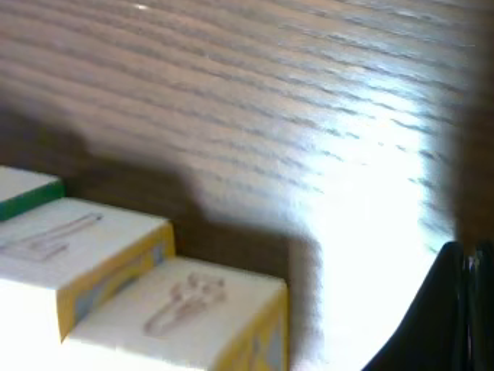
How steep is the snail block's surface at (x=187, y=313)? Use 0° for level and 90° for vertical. 88°
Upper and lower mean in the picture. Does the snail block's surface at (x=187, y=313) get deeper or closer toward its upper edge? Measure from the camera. deeper
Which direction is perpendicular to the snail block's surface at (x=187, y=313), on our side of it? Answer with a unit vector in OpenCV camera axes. [0.02, -0.90, -0.43]
